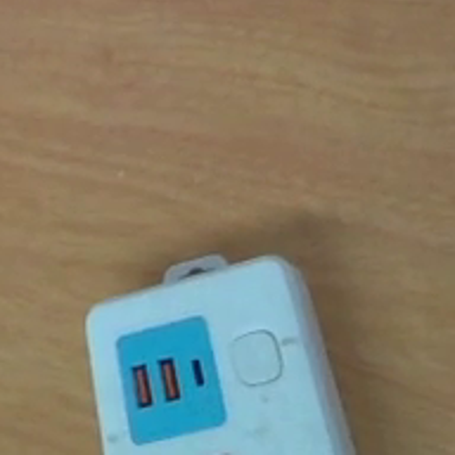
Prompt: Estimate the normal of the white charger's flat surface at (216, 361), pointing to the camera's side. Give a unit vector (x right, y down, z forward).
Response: x=-0.25, y=-0.27, z=-0.93

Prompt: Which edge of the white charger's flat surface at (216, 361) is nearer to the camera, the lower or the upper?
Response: the lower edge

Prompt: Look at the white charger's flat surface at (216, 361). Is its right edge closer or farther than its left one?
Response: closer

